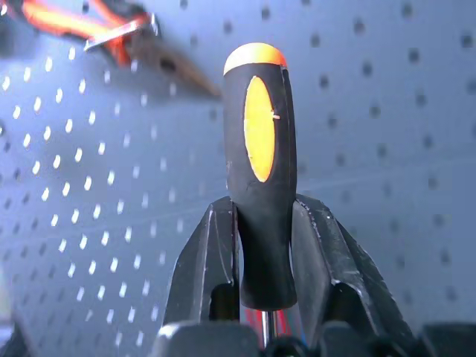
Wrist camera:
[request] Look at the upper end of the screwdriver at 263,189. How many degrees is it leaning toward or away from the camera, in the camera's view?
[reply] Toward the camera by 7 degrees
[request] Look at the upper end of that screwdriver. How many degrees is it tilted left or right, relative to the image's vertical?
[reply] Left by 3 degrees
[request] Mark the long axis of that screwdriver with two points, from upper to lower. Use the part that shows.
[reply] 256,42 and 269,341
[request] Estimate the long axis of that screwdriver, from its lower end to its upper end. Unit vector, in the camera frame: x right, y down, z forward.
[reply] [-0.05, -1.00, -0.05]
